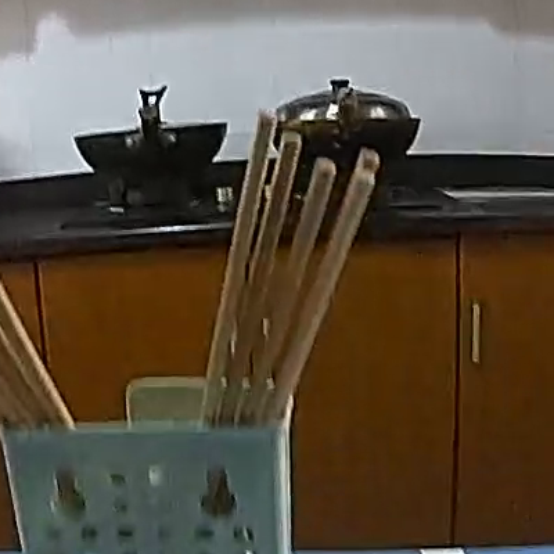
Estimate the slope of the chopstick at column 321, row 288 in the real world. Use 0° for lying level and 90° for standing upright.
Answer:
60°
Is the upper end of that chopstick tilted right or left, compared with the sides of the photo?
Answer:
right
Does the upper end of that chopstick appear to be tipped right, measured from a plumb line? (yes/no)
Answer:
yes
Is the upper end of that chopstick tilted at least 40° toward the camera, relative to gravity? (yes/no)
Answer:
no
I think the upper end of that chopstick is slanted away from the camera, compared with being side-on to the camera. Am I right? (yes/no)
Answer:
no
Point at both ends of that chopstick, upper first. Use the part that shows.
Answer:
column 374, row 151 and column 267, row 425
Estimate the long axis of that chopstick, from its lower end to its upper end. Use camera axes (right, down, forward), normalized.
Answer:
[0.29, -0.82, -0.50]
